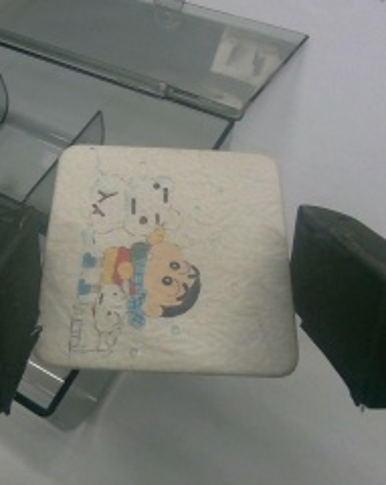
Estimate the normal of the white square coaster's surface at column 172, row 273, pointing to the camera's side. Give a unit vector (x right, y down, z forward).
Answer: x=0.15, y=-0.36, z=-0.92
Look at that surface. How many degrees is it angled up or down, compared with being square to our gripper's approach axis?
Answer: up by 39°
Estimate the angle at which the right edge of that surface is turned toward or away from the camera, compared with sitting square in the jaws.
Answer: away by 1°
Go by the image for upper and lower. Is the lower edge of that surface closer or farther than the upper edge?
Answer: closer
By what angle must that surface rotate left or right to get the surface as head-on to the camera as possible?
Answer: turn it left by 7°
